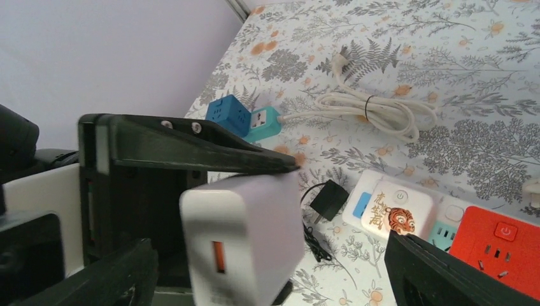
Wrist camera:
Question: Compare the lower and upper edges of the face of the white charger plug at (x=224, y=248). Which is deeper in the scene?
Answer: Lower.

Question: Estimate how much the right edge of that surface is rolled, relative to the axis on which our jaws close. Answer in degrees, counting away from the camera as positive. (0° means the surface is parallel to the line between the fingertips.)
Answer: -22

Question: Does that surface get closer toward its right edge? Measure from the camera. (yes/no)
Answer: Yes.

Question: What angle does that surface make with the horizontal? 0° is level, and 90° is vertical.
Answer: 37°.

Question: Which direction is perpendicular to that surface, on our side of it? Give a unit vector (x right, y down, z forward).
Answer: x=-0.41, y=0.18, z=-0.89

